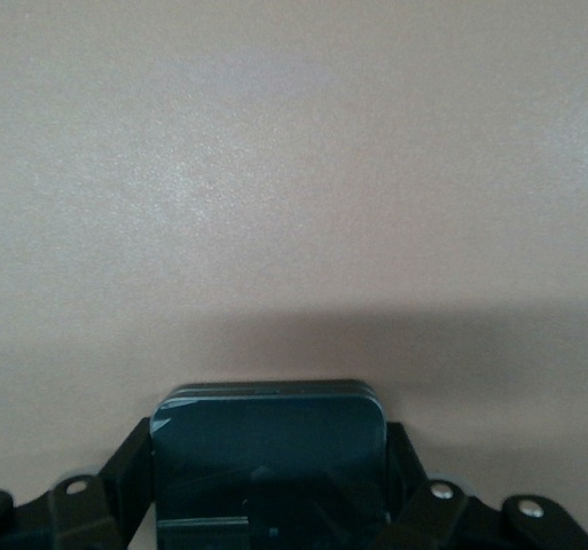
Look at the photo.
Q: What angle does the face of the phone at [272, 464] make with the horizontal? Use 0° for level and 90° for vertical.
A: 2°
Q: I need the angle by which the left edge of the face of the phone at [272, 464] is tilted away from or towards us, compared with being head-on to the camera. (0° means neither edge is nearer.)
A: 3° away
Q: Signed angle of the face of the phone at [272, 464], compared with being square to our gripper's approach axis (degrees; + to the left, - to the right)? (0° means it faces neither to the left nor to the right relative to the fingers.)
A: -1
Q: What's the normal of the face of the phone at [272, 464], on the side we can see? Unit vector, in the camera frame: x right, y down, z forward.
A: [0.00, 0.03, -1.00]
